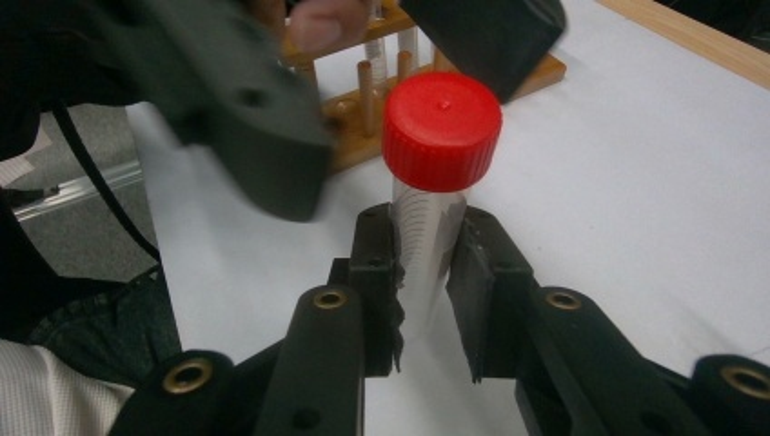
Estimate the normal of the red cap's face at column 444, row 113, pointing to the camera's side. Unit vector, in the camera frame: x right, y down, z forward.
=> [0.00, -0.54, -0.84]
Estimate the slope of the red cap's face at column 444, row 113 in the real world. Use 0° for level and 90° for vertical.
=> 5°
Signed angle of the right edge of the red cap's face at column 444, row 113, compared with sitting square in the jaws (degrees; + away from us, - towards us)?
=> 0
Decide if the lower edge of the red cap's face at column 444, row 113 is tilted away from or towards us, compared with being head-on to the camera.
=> Towards
